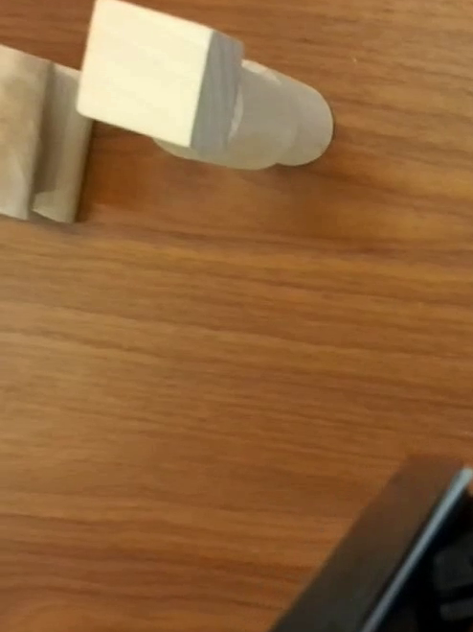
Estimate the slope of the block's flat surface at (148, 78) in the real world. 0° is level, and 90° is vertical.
2 degrees.
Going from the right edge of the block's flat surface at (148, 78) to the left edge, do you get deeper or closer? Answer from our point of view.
Deeper.
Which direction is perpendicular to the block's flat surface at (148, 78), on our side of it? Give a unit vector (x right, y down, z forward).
[-0.50, 0.08, -0.86]
